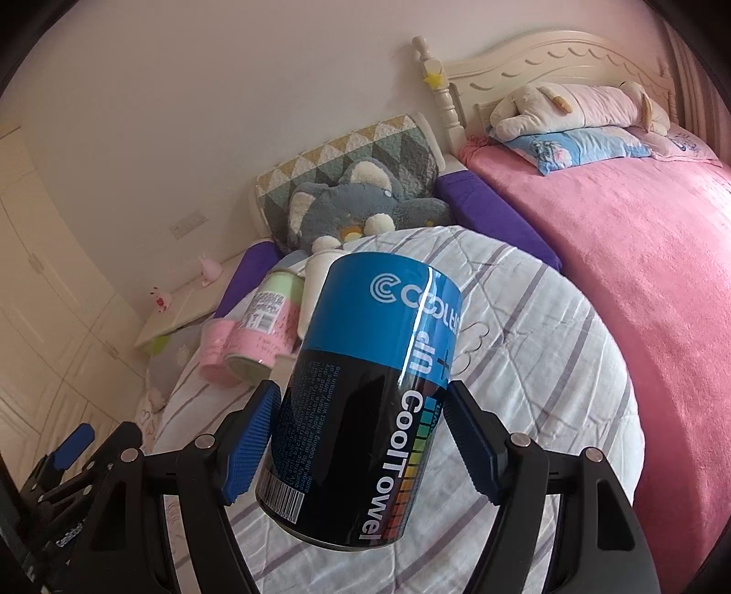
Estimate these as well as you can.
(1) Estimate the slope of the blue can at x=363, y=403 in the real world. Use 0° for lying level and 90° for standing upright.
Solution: 17 degrees
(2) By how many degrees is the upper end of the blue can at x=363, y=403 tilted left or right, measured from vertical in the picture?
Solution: 16 degrees right
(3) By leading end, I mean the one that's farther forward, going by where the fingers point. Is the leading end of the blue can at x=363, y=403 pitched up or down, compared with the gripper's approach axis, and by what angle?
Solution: 56 degrees up
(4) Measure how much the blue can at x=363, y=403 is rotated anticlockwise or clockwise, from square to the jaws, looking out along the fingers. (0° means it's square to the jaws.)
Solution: 19 degrees clockwise
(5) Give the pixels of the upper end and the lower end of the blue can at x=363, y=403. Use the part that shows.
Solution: x=402, y=256 and x=318, y=545
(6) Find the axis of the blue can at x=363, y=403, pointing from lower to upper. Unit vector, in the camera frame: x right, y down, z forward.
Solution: (0.27, -0.89, 0.37)
